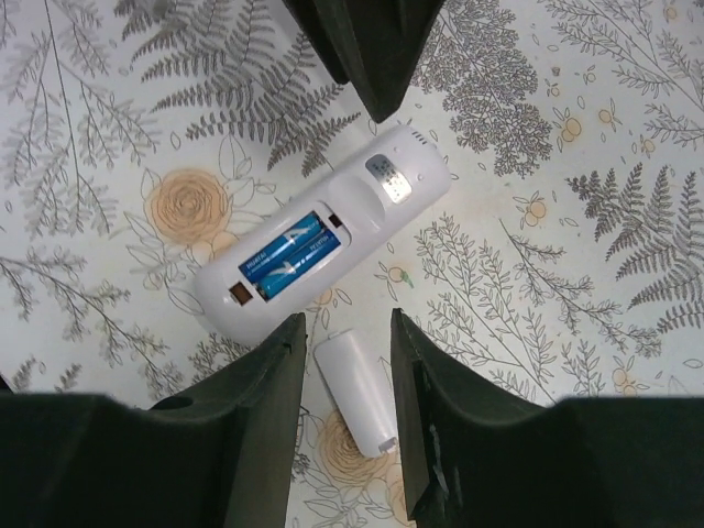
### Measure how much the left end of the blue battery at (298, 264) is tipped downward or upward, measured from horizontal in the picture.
Down by 38 degrees

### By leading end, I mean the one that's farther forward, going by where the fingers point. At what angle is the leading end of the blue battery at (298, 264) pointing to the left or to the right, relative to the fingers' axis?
Right by 51 degrees

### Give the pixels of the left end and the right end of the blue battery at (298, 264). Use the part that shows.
(261, 293) and (334, 235)

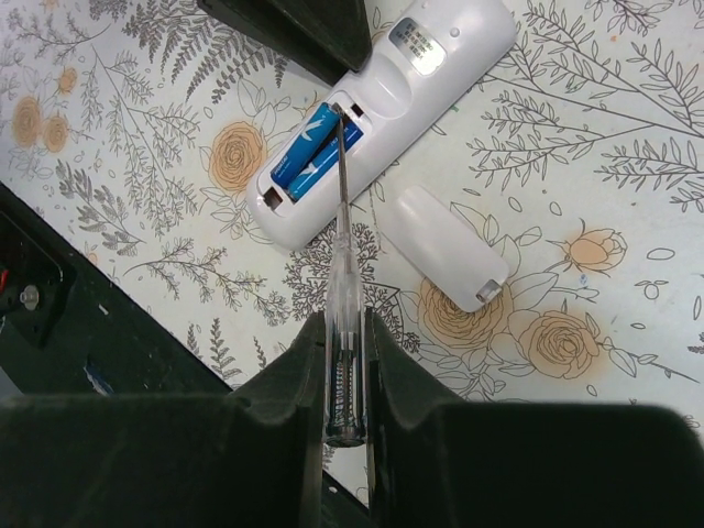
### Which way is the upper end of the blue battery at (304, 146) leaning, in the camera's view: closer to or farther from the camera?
Closer

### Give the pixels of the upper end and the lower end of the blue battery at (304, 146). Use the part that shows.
(332, 108) and (277, 184)

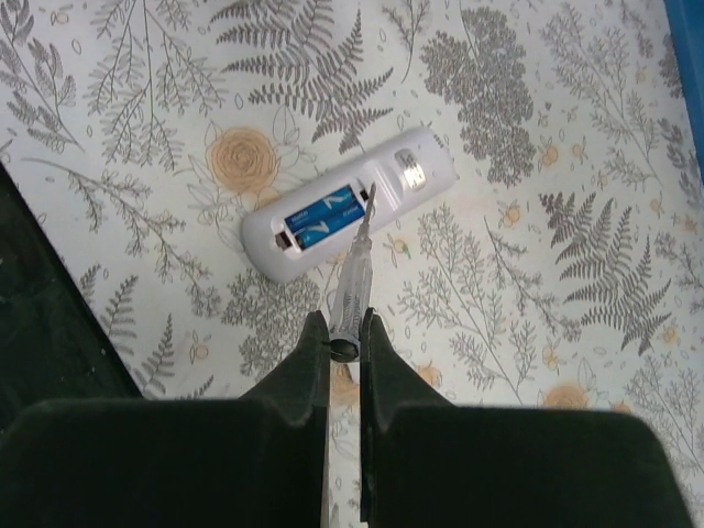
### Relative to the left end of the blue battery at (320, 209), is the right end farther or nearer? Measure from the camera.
Farther

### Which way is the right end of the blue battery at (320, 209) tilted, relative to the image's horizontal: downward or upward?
Up

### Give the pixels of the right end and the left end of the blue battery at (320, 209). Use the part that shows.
(353, 192) and (288, 226)

